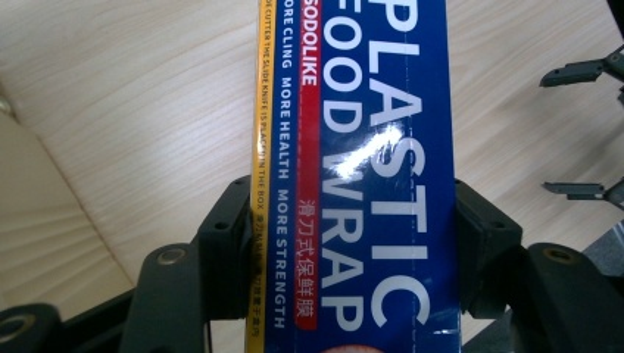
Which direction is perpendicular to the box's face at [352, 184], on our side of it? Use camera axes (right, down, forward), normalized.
(0.05, -0.17, -0.98)
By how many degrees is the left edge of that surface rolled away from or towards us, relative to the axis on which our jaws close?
3° towards
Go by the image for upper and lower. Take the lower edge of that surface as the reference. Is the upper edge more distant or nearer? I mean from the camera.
more distant
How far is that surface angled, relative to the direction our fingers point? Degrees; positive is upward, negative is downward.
27
